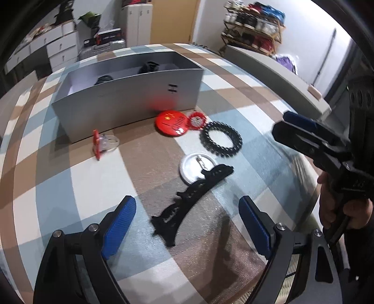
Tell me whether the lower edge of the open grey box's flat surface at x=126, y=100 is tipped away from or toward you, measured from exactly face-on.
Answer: Away
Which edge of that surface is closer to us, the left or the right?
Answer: Left
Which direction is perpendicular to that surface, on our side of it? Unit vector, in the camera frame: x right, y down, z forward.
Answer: (0.46, 0.74, -0.48)
